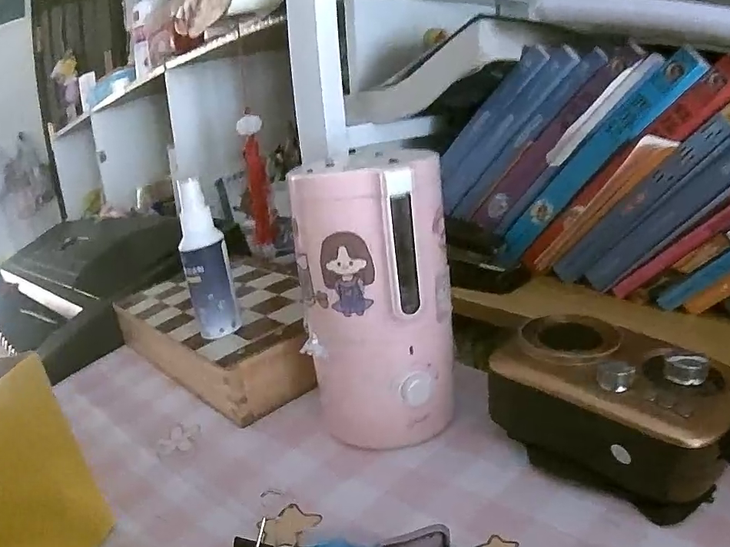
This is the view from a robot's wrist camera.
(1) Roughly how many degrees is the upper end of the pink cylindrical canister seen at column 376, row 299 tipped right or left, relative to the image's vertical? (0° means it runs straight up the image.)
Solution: 5° left
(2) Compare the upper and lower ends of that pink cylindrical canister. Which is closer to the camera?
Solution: The upper end
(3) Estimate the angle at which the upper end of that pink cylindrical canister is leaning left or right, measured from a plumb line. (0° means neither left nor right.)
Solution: 2° right
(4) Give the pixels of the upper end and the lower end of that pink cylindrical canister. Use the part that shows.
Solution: column 366, row 151 and column 391, row 447
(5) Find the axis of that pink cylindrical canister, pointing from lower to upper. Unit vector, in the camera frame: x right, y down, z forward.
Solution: x=-0.10, y=-0.95, z=-0.29
